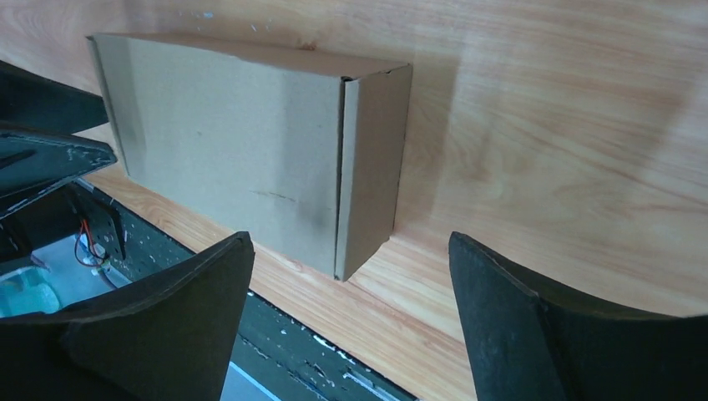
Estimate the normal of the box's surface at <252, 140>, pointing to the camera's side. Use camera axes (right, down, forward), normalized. [-0.53, 0.38, -0.76]
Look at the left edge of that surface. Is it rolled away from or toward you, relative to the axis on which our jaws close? away
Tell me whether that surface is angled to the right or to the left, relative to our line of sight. left
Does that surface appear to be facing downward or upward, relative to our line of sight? down
